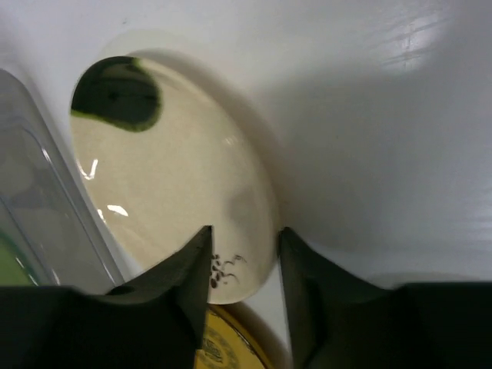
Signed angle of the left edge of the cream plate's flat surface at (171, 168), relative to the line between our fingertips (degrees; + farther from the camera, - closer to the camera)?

29

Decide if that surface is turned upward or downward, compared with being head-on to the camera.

downward

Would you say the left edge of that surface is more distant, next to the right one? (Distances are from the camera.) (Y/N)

Y

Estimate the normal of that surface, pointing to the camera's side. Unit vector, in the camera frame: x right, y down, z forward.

[-0.49, 0.41, -0.77]

